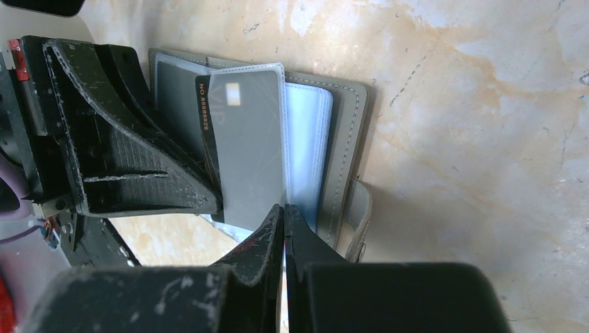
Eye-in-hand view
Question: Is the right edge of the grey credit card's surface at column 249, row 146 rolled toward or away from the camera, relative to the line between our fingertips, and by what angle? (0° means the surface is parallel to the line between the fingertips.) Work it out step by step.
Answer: Normal (right, down, forward): [-0.51, 0.25, -0.82]
Line between the fingertips: [1.00, 0.01, 0.01]
Result: toward by 31°

